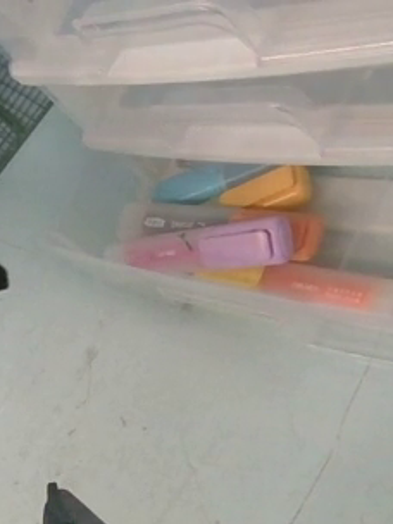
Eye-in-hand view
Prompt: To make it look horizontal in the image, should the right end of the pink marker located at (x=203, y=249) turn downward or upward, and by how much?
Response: turn it down by 6 deg

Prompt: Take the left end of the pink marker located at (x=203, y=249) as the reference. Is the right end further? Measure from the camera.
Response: no

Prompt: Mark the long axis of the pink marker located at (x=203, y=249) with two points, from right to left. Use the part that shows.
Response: (x=293, y=240) and (x=119, y=258)

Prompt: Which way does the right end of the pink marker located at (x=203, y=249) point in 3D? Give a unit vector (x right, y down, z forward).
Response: (0.75, -0.05, -0.65)

